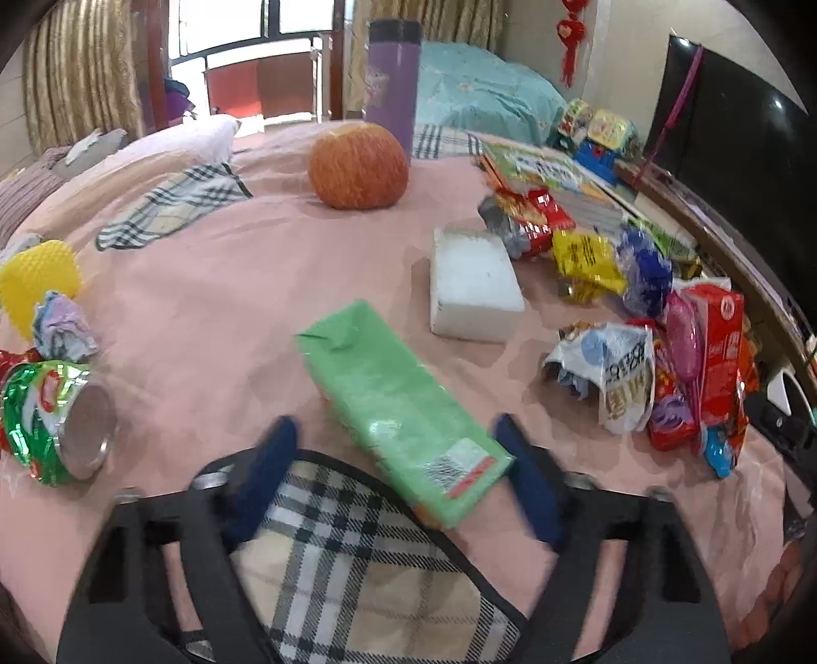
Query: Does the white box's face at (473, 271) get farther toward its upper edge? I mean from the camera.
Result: Yes.
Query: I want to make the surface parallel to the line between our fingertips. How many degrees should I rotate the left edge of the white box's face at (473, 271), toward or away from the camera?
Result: Turn it away from the camera by 1 degree.
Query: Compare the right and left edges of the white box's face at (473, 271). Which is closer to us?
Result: Left.
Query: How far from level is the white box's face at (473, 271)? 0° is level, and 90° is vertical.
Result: 2 degrees.
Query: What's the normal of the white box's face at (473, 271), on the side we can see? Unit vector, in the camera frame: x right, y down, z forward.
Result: (0.07, -0.64, -0.77)
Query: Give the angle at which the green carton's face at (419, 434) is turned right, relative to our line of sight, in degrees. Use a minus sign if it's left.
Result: 8
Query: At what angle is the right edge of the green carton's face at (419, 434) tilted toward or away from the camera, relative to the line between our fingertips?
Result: Away by 2 degrees.
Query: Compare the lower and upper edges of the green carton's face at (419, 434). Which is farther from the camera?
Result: Upper.
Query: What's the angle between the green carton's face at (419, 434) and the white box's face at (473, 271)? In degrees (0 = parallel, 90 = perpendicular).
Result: 2 degrees.
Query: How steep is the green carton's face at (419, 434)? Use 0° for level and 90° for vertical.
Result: 3 degrees.
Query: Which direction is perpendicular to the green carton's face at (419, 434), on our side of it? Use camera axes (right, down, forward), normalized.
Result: (0.09, -0.61, -0.79)
